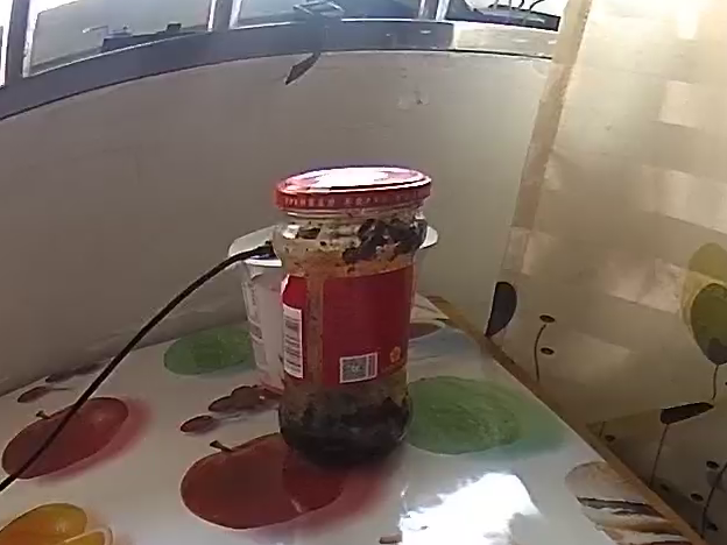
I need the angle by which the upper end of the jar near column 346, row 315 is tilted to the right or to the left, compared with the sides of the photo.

Right by 1°

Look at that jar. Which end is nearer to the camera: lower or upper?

Upper

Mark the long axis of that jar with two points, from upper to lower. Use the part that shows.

column 353, row 166 and column 348, row 465

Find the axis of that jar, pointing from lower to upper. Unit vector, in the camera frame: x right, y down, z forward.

[-0.01, -0.96, -0.28]

